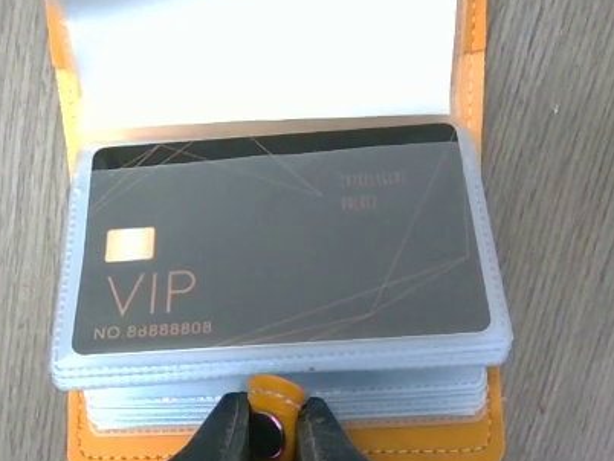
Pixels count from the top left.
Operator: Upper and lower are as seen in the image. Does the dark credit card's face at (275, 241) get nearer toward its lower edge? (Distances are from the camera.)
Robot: yes
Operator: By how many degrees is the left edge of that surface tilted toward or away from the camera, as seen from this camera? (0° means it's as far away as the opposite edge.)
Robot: 7° away
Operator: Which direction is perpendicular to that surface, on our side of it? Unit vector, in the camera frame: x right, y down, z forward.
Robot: (-0.06, -0.57, -0.82)
